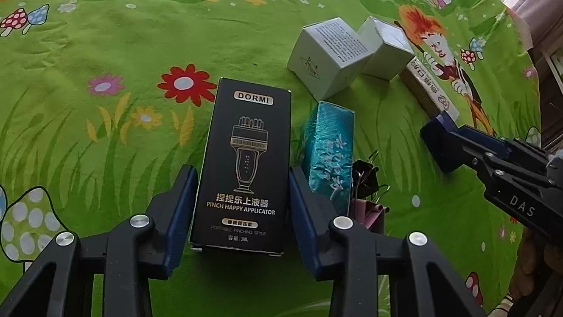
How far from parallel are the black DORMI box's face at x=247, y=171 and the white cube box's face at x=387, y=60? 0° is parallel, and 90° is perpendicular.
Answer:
89 deg.
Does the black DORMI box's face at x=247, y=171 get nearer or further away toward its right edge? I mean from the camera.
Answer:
Further away.
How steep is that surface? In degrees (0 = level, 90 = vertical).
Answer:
3 deg.
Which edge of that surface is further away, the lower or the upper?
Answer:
The upper edge.
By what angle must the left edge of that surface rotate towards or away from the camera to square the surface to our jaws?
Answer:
Turn it away from the camera by 6 deg.
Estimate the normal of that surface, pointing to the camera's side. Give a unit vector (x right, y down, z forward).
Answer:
x=0.27, y=-0.33, z=-0.91
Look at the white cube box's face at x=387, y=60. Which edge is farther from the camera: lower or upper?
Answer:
The lower edge.
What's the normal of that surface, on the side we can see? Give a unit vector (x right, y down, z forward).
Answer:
x=0.07, y=0.94, z=-0.34
